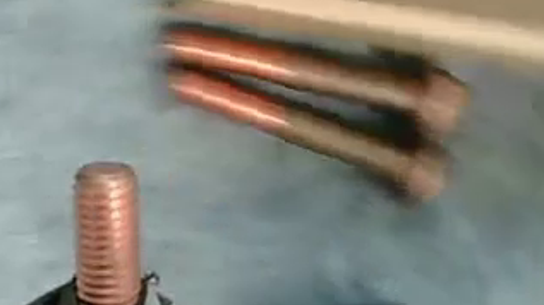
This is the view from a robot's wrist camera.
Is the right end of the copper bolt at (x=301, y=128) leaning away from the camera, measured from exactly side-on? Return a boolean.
true
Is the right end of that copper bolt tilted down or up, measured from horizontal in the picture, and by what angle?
20 degrees down
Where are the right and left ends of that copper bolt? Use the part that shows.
(x=445, y=182) and (x=166, y=78)
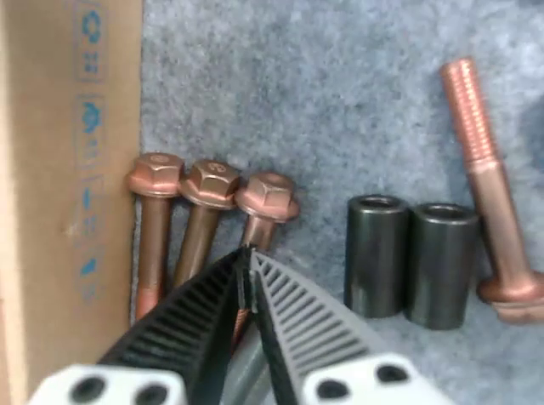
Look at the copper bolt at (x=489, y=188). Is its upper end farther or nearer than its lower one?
nearer
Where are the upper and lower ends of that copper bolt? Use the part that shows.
(x=456, y=60) and (x=524, y=323)
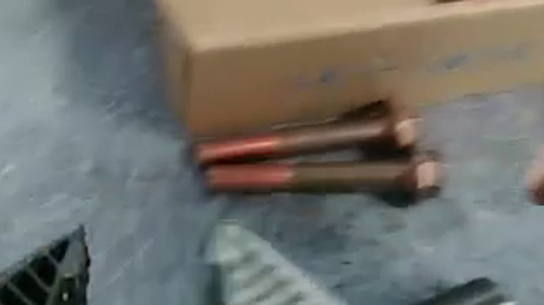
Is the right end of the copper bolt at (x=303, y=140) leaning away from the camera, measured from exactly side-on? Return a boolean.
true
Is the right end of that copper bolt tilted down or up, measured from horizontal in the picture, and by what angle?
8 degrees up
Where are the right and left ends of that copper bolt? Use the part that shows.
(x=419, y=125) and (x=195, y=155)
